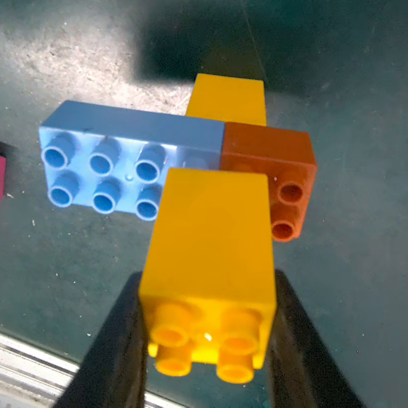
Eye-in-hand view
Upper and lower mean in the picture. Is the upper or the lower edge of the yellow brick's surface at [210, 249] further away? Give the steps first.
Normal (right, down, forward): (0.04, -0.60, -0.80)
Result: upper
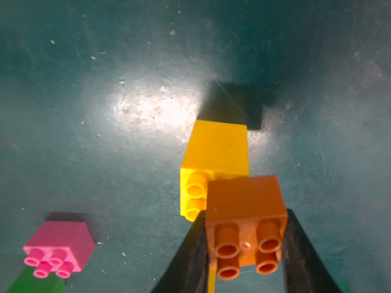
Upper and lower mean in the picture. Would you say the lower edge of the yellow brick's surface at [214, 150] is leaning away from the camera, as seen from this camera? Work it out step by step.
Normal (right, down, forward): (0.04, -0.76, -0.64)
Result: no
